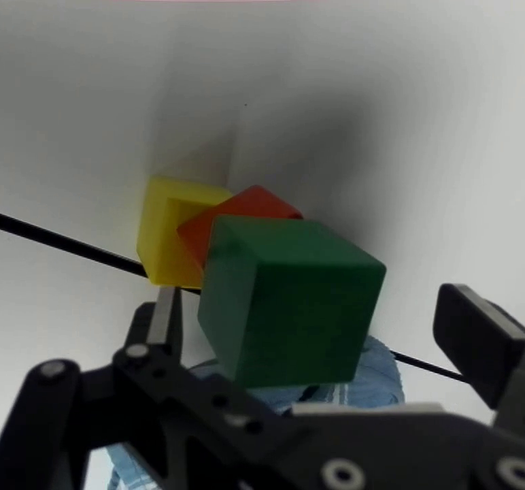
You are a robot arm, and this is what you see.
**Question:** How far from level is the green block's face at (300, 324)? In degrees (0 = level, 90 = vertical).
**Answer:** 7°.

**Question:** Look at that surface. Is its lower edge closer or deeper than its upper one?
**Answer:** Deeper.

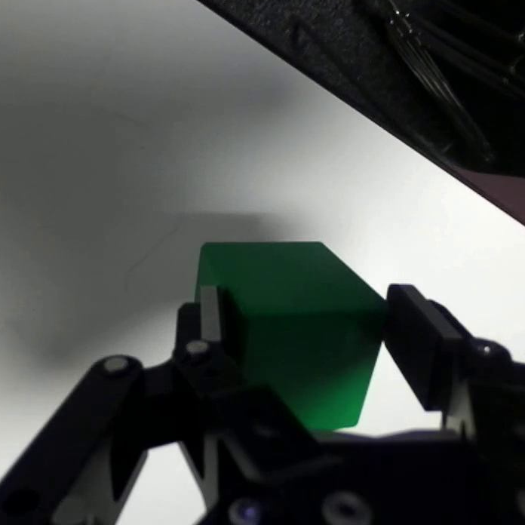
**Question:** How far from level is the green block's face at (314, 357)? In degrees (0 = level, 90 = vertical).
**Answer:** 11°.

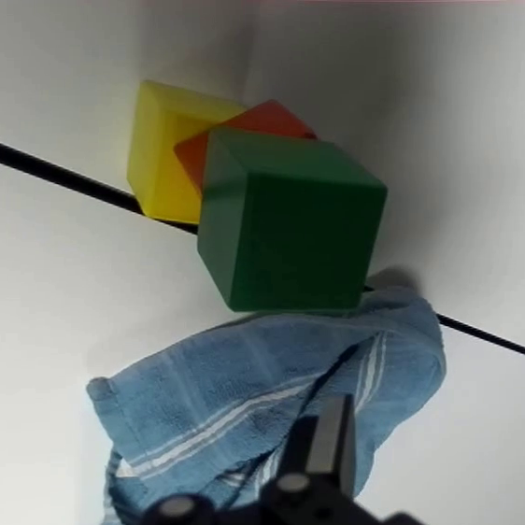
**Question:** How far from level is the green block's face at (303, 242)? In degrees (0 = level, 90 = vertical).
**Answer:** 1°.

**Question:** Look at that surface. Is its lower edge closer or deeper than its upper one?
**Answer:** Deeper.

